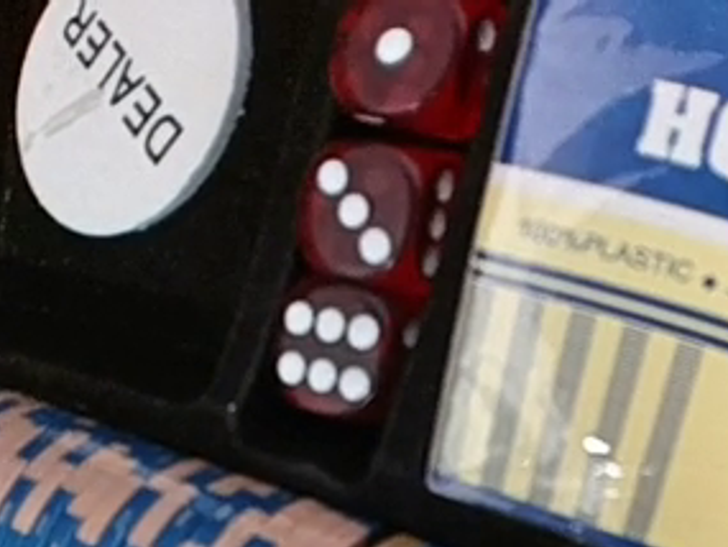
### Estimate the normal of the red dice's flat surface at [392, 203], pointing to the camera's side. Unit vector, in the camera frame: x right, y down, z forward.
[-0.46, -0.01, -0.89]

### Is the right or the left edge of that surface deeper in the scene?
Left.

